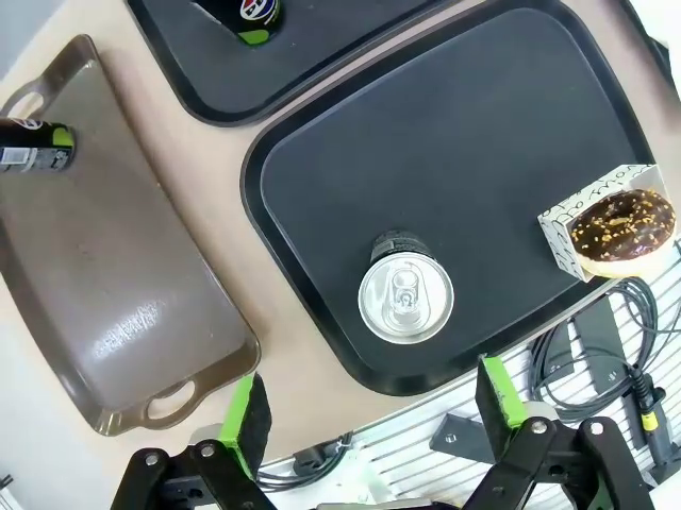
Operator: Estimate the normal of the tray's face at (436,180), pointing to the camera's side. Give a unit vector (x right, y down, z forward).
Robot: [-0.11, 0.20, -0.97]
